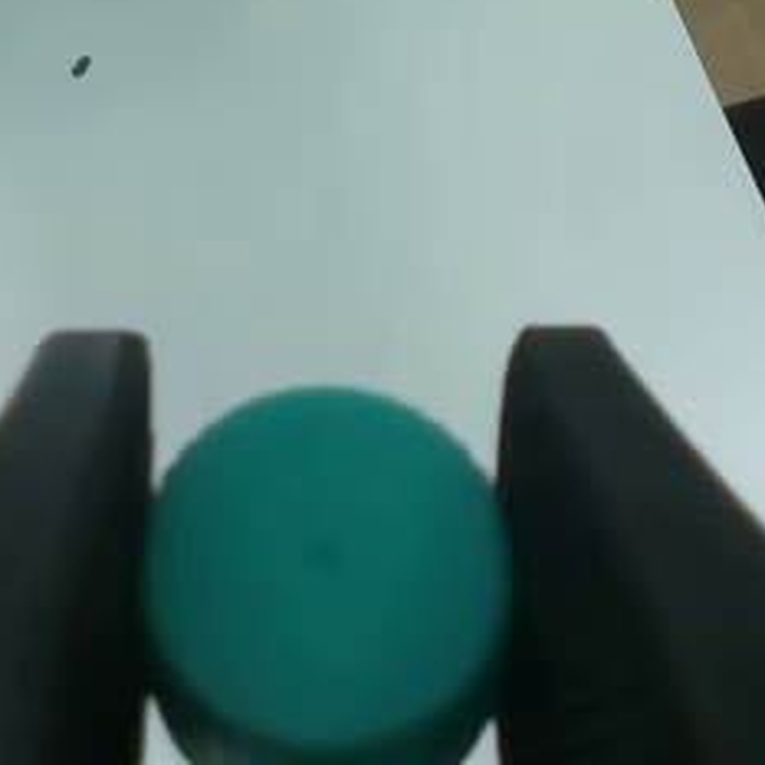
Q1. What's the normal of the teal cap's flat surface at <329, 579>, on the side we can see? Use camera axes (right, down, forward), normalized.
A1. (0.08, -0.52, -0.85)

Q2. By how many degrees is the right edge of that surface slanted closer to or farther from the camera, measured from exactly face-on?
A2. farther from the camera by 4°

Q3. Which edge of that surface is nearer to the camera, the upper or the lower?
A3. the lower edge

